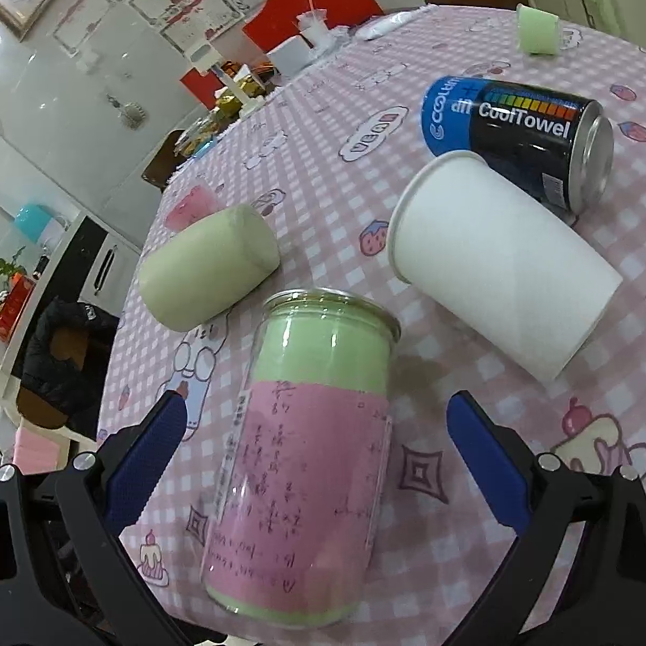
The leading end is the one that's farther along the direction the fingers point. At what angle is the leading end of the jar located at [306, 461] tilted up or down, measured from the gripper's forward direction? up by 46°
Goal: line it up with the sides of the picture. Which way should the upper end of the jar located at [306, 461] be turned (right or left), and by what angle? turn it left by 12°
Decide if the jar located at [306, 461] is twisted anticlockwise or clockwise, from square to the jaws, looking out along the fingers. clockwise
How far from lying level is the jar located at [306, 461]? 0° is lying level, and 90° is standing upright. 1°
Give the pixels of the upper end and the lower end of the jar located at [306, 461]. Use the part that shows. [339, 291] and [270, 623]
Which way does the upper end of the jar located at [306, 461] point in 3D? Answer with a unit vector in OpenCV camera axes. x=0.18, y=-0.88, z=0.44
